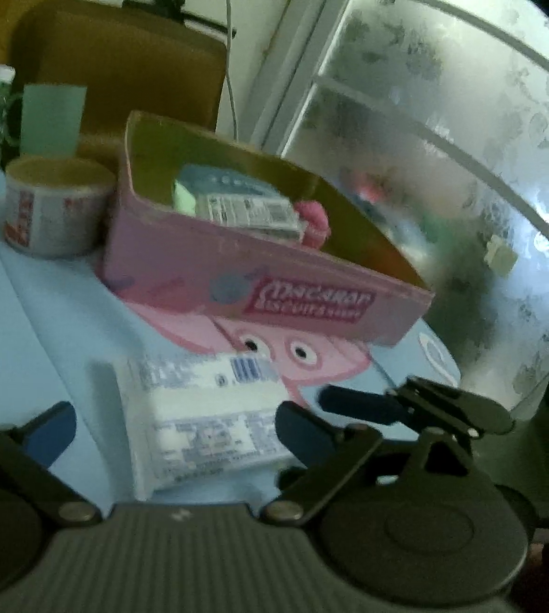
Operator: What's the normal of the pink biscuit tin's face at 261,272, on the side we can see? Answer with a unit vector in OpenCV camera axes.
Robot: x=0.30, y=0.65, z=-0.70
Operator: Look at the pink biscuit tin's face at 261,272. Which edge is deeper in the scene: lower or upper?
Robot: The lower edge
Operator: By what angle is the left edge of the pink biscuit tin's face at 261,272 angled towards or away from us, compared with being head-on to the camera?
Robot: 20° towards us
